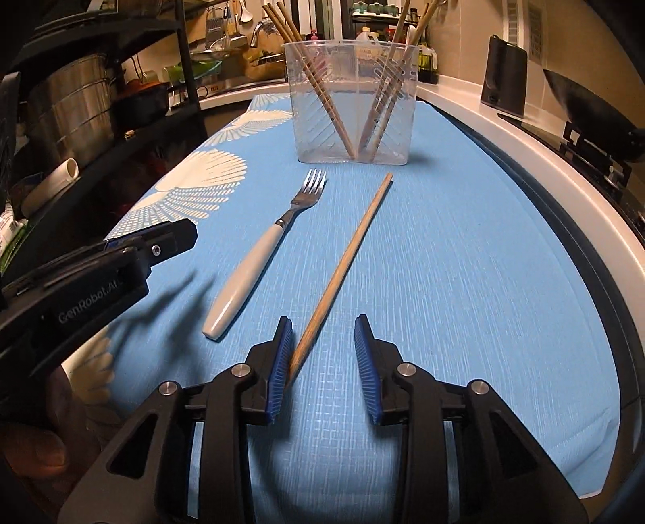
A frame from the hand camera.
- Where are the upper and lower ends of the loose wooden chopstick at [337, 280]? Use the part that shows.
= [389, 172] and [283, 386]
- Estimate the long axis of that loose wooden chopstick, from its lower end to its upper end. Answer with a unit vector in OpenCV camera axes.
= [0.39, -0.68, 0.62]
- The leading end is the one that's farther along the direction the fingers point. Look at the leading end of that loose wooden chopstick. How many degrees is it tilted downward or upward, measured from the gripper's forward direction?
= up by 33°
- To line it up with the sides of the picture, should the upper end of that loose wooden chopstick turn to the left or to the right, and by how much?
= turn it left by 26°
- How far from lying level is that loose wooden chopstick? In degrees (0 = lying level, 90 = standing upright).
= 0°
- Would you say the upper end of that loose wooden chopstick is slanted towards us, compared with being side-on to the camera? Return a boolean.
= false
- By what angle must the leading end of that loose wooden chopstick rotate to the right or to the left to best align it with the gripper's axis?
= turn it left by 27°
